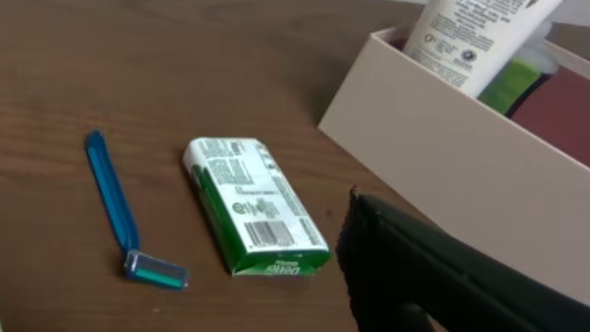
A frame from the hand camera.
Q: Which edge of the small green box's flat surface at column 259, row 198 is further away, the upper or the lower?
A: upper
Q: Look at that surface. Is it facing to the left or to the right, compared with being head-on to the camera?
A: right
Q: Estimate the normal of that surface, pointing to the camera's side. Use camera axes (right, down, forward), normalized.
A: [0.41, -0.69, -0.60]
